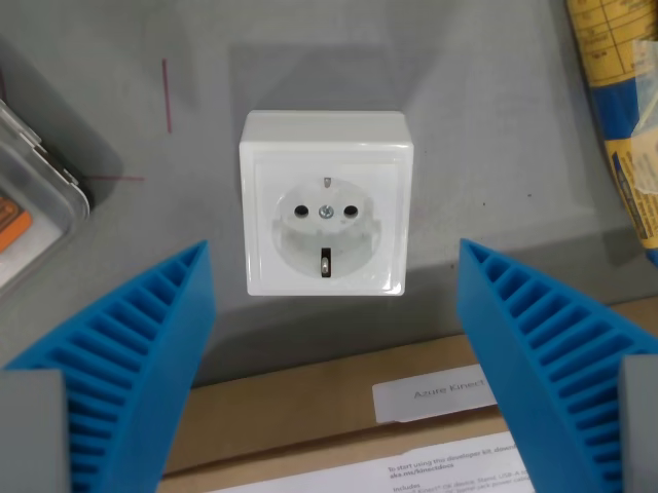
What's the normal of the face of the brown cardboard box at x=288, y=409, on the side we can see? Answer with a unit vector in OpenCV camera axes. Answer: [-0.24, -0.91, -0.35]
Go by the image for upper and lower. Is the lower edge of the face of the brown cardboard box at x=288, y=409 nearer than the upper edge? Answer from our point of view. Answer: yes
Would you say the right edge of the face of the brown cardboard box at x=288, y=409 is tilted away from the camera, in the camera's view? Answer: no
